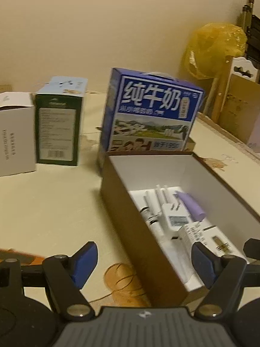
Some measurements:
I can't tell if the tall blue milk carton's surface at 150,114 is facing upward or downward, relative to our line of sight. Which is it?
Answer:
Down.
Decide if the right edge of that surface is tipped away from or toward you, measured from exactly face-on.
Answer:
Away.
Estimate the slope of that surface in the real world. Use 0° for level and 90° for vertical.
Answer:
89°.
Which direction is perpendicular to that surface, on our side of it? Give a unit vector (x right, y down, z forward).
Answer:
[0.27, 0.56, -0.78]
